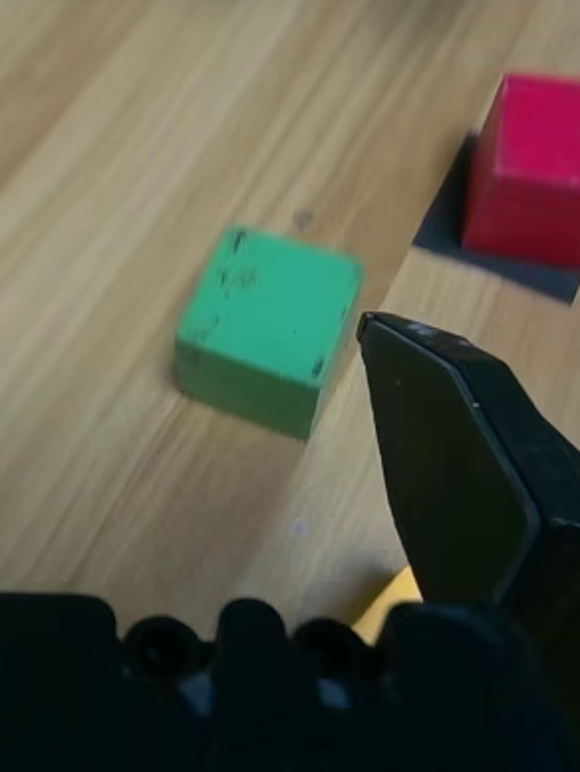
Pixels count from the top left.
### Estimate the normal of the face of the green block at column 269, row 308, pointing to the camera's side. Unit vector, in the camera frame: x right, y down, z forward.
(0.02, -0.38, -0.92)

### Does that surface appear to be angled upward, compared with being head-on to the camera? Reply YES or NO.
YES

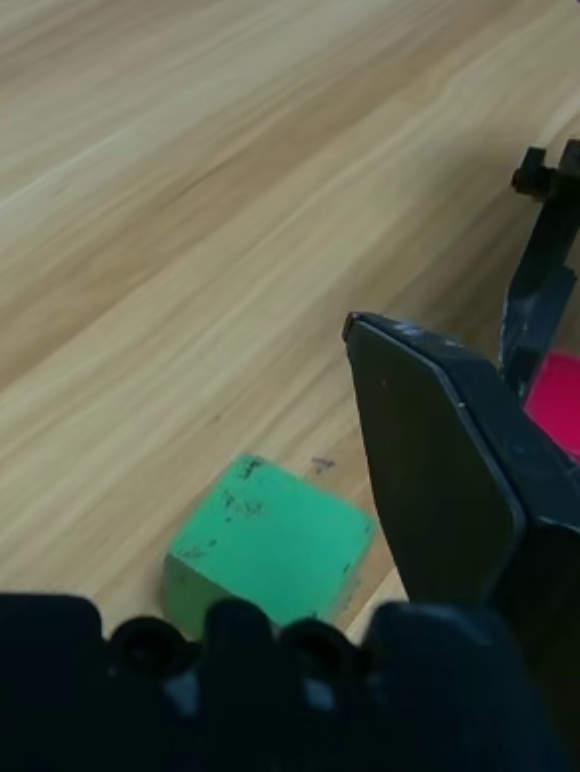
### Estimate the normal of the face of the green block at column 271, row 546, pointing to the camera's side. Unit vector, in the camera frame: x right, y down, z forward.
(0.07, -0.66, -0.74)

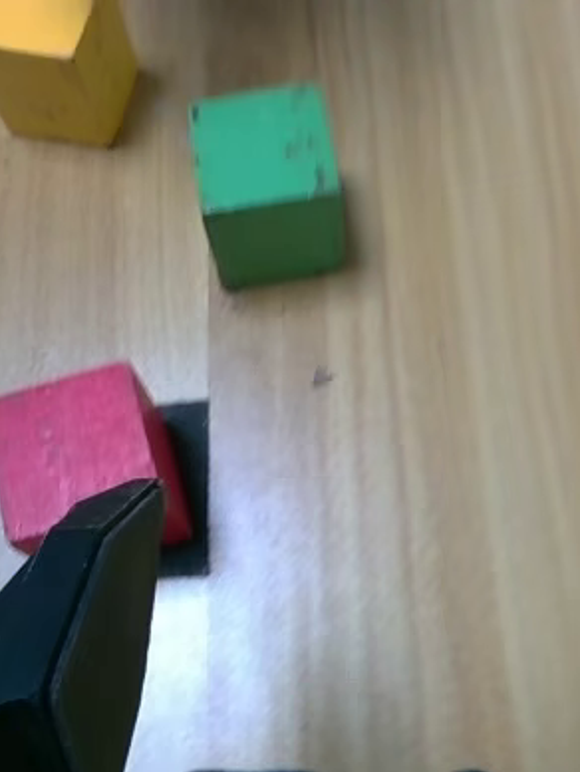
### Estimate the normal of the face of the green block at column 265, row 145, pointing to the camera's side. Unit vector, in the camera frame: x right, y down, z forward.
(-0.04, -0.45, -0.89)

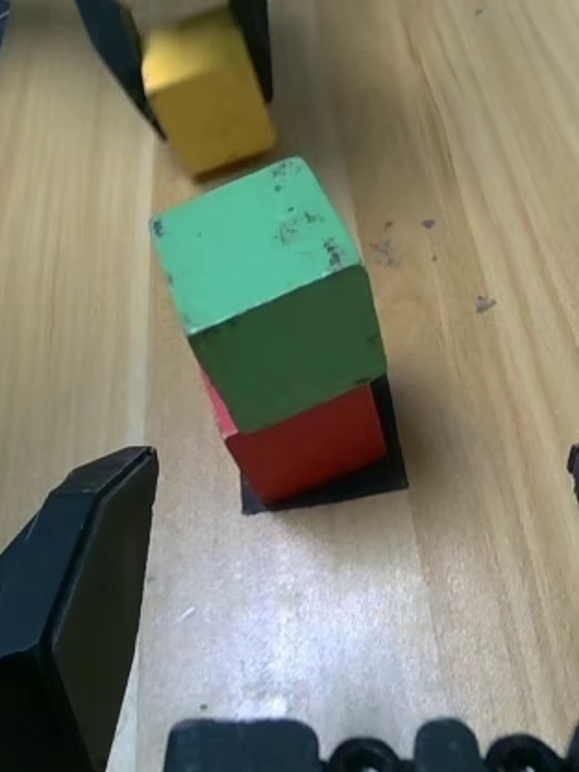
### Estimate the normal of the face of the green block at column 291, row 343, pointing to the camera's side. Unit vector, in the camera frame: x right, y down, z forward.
(0.27, 0.68, -0.68)

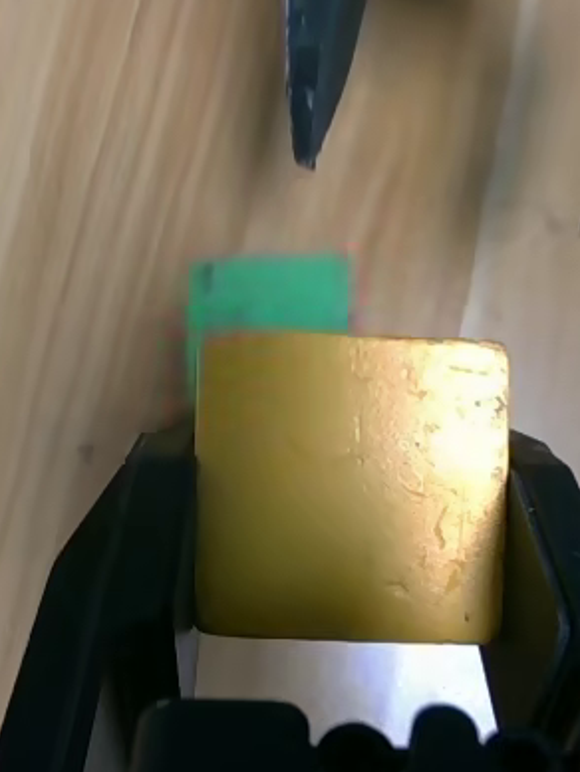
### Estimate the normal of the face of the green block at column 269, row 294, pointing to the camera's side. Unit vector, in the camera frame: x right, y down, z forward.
(0.01, -0.25, -0.97)

